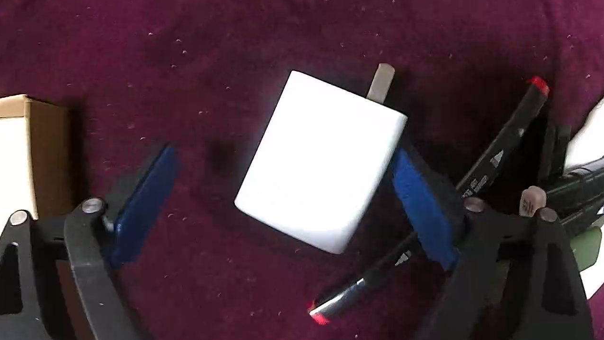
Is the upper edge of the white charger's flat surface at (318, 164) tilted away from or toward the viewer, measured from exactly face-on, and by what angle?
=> Toward by 8 degrees.
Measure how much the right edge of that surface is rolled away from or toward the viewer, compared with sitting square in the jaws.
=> Toward by 12 degrees.
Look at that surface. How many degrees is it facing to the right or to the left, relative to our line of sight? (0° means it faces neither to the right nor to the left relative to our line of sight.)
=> Left by 4 degrees.
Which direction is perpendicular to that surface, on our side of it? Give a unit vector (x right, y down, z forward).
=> x=-0.13, y=0.15, z=-0.98
